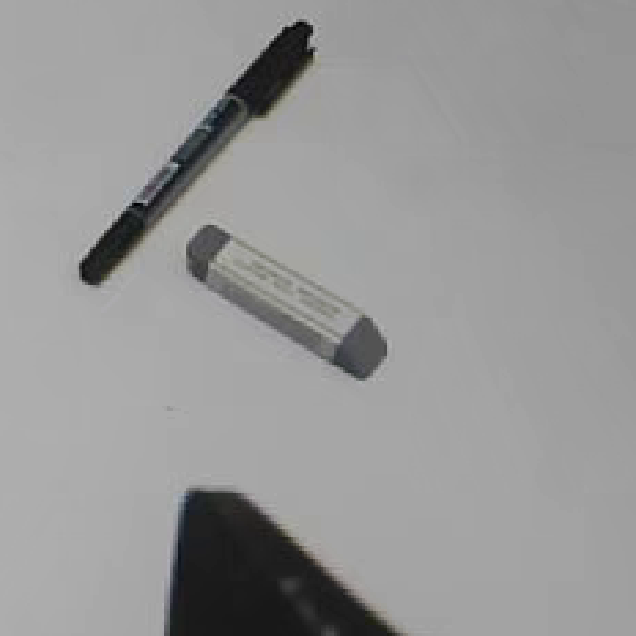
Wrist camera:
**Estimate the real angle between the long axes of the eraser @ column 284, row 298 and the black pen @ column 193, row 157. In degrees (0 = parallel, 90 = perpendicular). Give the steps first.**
Ends: left column 190, row 242; right column 382, row 358
Axis, right to left (right, down, forward): [-0.83, -0.53, 0.17]
Other ends: upper column 311, row 28; lower column 81, row 279
Other axis, lower to upper: [0.48, -0.65, 0.60]
Result: 87°.

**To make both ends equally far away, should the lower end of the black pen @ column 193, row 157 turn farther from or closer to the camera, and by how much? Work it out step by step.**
Ends: lower column 81, row 279; upper column 311, row 28
Axis, upper to lower (right, down, forward): [-0.48, 0.65, -0.60]
Result: Turn it farther from the camera by 39°.

